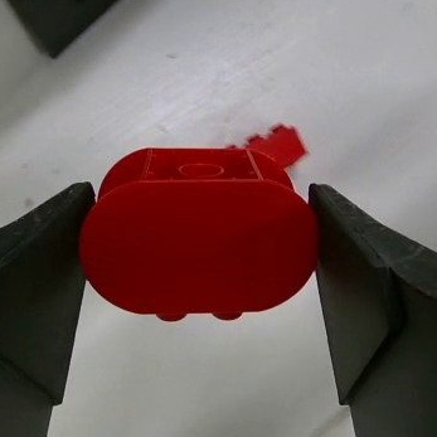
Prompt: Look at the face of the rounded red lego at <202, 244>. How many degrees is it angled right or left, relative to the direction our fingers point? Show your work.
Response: Normal (right, down, forward): (0.09, 0.37, -0.93)
Fingers: (0.00, -0.86, 0.50)
Result: right by 7 degrees

